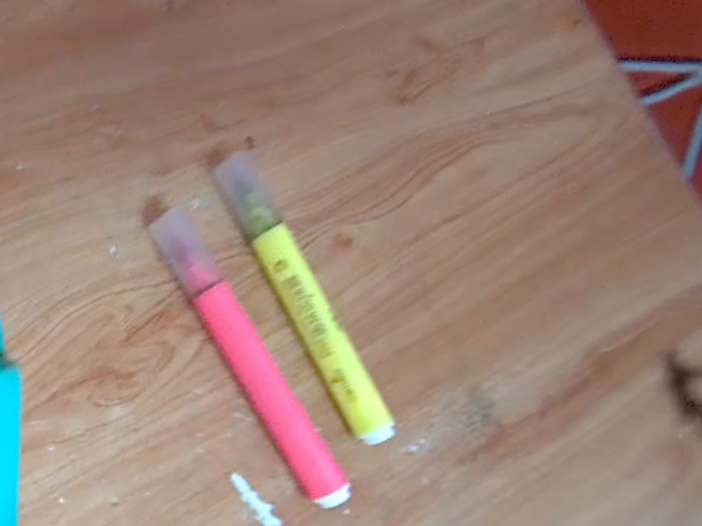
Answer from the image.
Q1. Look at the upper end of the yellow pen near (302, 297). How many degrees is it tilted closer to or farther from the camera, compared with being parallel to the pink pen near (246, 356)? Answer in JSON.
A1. {"direction": "farther", "degrees": 1}

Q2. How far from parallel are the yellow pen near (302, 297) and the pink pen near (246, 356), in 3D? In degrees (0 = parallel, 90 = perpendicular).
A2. 3 degrees

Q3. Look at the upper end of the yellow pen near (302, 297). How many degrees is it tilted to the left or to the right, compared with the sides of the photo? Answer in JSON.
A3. {"direction": "left", "degrees": 29}

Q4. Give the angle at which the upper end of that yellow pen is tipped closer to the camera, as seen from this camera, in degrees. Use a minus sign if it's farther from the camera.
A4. 0

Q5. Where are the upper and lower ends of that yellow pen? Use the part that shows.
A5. (226, 158) and (380, 442)

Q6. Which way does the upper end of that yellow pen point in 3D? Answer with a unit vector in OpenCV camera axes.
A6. (-0.48, -0.88, 0.00)

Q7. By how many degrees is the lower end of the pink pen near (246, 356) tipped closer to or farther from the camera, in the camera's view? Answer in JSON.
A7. {"direction": "farther", "degrees": 3}

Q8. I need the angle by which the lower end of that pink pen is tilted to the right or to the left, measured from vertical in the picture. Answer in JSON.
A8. {"direction": "right", "degrees": 31}

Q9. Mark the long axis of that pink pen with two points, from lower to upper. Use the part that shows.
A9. (336, 506) and (162, 215)

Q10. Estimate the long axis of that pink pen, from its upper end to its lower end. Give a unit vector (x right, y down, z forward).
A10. (0.52, 0.85, 0.03)

